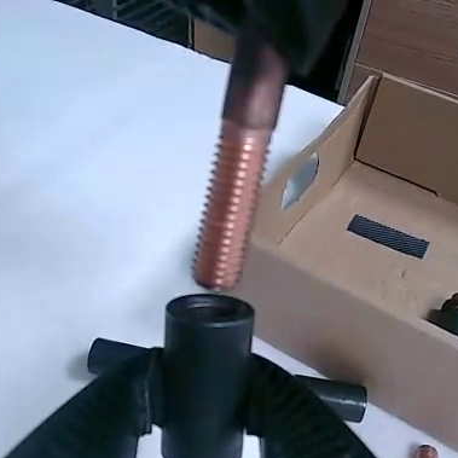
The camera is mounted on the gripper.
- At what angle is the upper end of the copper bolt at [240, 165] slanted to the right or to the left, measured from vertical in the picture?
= 11° right
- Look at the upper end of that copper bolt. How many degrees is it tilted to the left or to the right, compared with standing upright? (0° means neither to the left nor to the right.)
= 6° right
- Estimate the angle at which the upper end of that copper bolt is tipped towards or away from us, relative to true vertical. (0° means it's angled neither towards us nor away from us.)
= 33° away
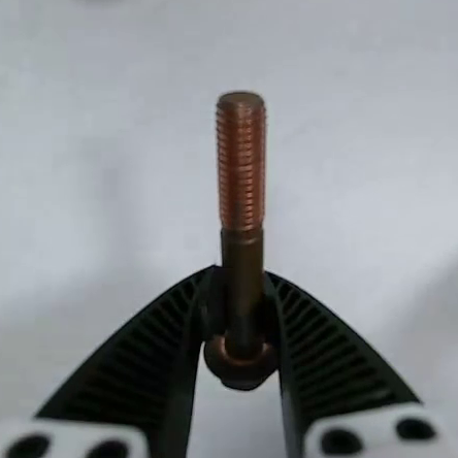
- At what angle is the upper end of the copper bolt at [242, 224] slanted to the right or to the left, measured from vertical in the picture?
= 0°
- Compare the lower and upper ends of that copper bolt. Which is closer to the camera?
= Upper
